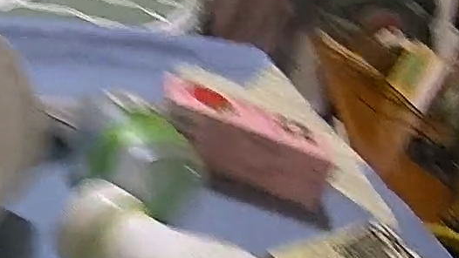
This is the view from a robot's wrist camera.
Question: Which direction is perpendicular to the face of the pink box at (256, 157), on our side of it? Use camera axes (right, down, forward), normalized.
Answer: [0.12, 0.37, -0.92]

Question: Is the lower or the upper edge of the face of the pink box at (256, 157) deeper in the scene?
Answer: The lower edge

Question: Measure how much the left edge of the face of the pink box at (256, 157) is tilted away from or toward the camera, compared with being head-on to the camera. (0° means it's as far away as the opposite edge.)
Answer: 10° toward the camera

